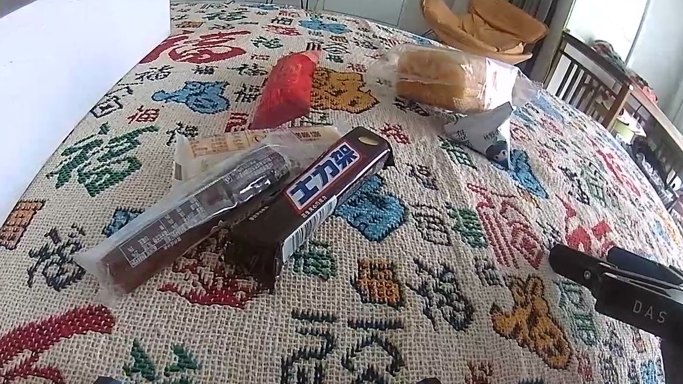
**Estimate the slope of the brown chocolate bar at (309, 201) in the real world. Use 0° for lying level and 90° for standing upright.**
11 degrees

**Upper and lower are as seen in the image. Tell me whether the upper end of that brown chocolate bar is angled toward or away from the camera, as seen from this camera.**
away from the camera

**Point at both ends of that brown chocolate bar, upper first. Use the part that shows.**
(377, 131) and (241, 273)

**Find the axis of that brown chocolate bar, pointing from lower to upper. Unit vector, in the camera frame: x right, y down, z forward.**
[0.54, -0.59, 0.60]

